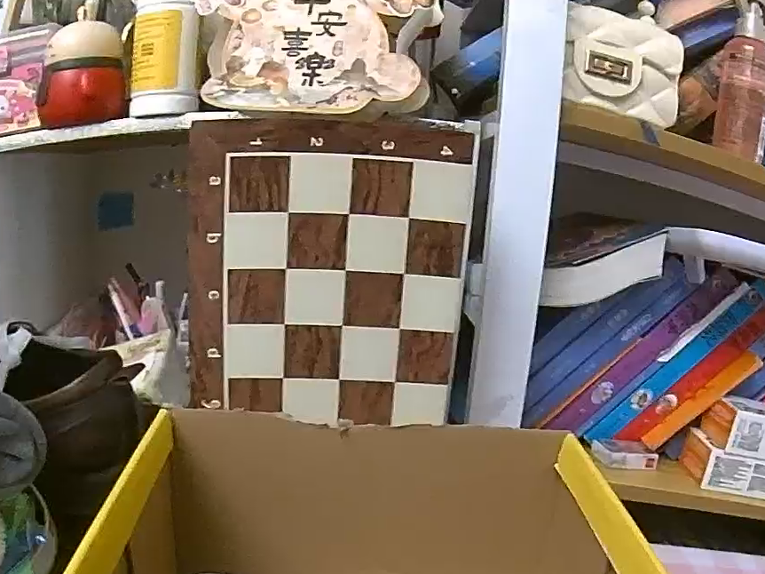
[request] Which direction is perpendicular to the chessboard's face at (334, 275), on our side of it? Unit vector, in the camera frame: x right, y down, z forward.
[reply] x=0.08, y=0.16, z=-0.98
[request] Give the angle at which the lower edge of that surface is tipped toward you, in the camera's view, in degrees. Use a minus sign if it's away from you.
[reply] -8
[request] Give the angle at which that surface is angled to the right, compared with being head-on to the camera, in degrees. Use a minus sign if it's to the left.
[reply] 1
